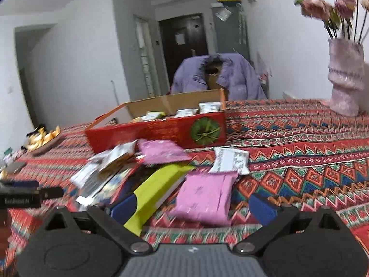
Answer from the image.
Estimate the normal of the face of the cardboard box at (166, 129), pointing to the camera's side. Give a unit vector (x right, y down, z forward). (-0.17, 0.46, -0.87)
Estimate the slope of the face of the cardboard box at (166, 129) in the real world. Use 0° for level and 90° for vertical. 89°
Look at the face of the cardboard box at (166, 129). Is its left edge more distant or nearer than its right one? more distant
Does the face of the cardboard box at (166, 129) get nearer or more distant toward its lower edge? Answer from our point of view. more distant
